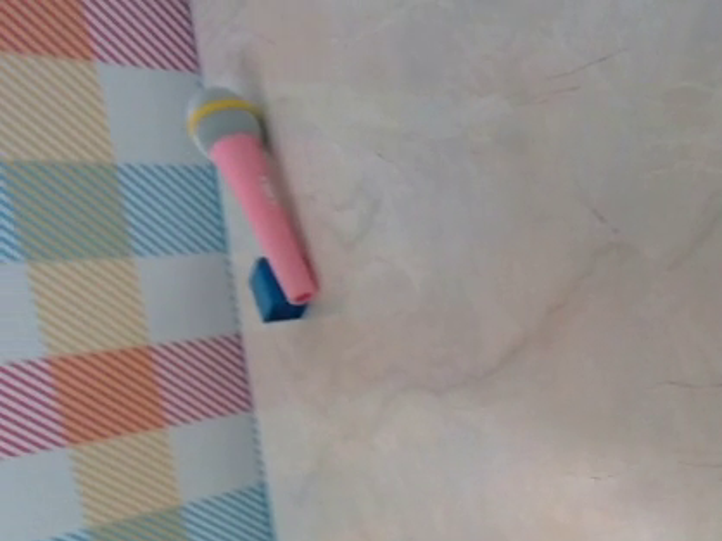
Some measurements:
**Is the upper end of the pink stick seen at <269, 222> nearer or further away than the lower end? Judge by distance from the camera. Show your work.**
Ends: upper <227, 136>; lower <308, 301>
Axis, lower to upper (right, down, forward): x=-0.40, y=-0.86, z=0.31
Result: Further away.

